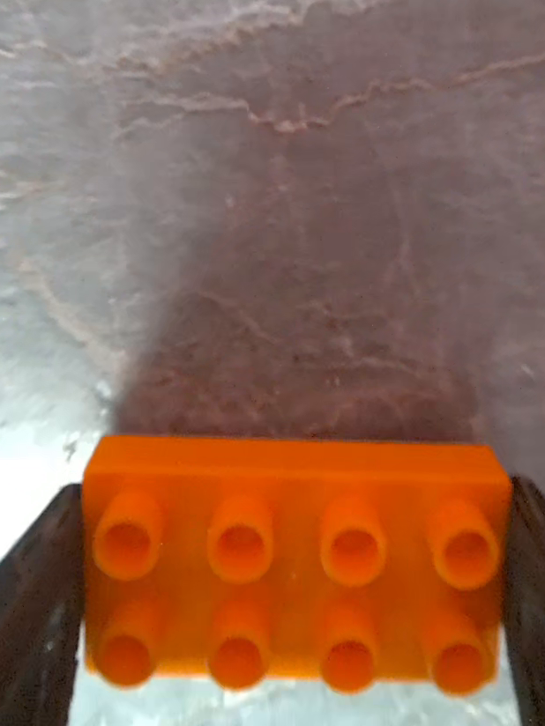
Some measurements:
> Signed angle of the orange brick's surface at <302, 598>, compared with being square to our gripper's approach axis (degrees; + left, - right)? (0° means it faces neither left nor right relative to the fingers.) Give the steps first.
Normal (right, down, forward): (-0.03, 0.29, -0.96)
Fingers: (0.01, -0.68, 0.74)
Result: 1
